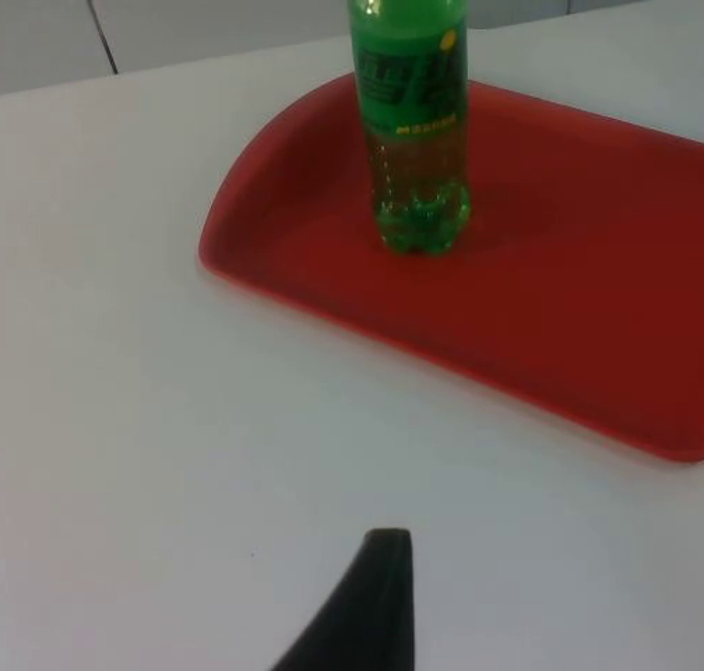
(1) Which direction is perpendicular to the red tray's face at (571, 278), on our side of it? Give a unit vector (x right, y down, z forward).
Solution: [-0.11, -0.65, -0.75]
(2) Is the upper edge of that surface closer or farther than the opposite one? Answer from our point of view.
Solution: farther
